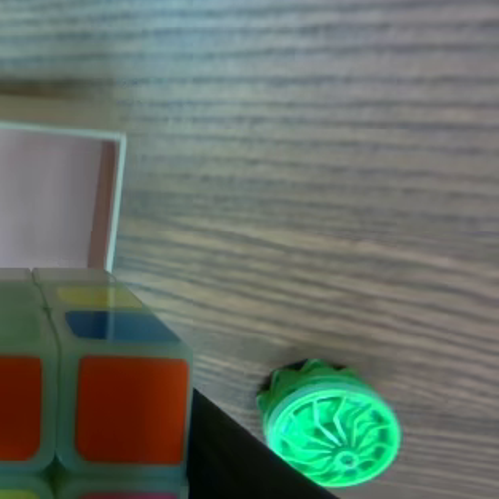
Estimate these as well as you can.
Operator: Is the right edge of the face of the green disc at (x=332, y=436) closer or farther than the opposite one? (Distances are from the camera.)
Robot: farther
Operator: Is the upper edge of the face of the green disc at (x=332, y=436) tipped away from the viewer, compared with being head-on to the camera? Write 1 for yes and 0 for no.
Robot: 0
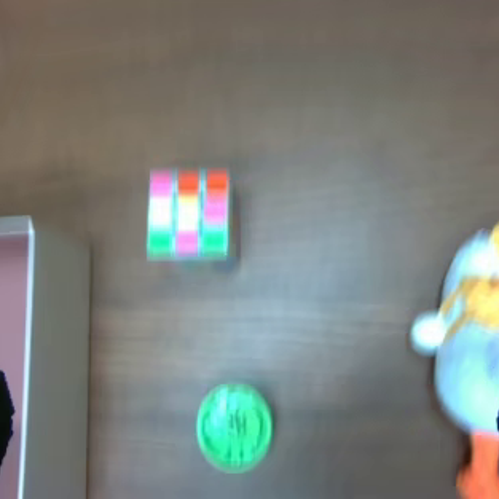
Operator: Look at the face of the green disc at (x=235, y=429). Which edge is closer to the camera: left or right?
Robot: right
